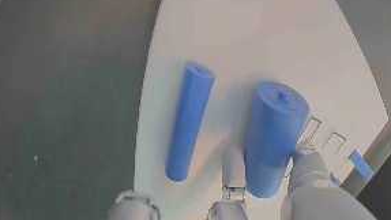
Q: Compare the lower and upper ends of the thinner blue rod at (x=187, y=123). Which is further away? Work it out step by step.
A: Ends: upper (x=202, y=66); lower (x=175, y=181)
Axis, lower to upper (right, down, forward): [0.27, -0.89, -0.37]
Result: Lower.
